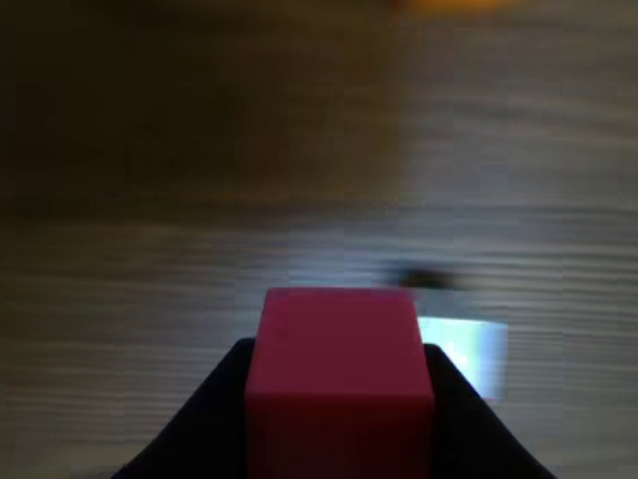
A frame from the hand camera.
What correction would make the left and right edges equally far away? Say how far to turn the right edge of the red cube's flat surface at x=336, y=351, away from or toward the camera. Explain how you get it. Normal (right, down, forward): [0.03, -0.88, -0.47]
Result: Turn it toward the camera by 4 degrees
